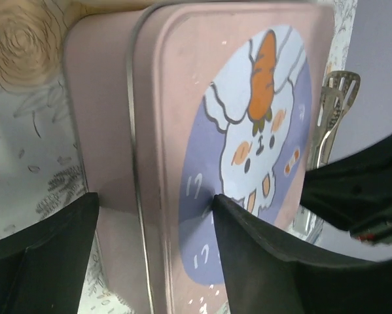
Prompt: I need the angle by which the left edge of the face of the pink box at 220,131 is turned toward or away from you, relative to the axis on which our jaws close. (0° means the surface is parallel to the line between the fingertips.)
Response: 45 degrees toward

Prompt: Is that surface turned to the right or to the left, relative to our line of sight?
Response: Right

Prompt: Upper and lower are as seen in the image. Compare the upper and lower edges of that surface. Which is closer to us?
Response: Upper

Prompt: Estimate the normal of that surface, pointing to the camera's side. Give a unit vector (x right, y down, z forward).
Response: [0.79, 0.26, -0.56]

